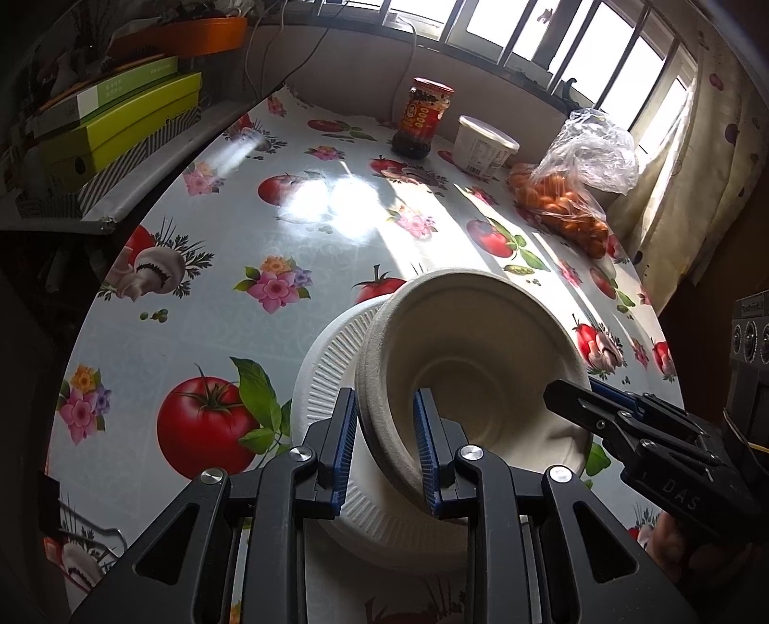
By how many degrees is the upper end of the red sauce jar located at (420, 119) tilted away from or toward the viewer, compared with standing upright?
away by 1 deg
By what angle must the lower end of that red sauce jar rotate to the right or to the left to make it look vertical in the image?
turn it right by 20 deg
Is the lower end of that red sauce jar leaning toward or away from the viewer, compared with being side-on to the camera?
away
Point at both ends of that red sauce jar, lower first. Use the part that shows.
(407, 157) and (434, 81)
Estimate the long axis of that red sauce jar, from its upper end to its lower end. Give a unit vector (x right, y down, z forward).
(-0.26, 0.59, 0.76)
